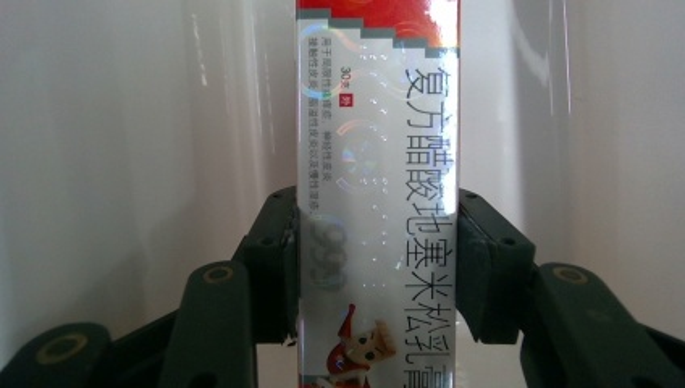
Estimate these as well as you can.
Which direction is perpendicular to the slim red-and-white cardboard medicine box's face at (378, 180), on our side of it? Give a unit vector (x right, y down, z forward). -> [-0.01, 0.03, -1.00]
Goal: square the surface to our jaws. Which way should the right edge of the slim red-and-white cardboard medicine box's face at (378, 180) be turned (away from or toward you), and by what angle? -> turn it away from me by 1 degree
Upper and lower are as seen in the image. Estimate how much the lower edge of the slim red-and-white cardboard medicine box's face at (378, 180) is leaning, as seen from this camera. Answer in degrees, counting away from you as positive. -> 0
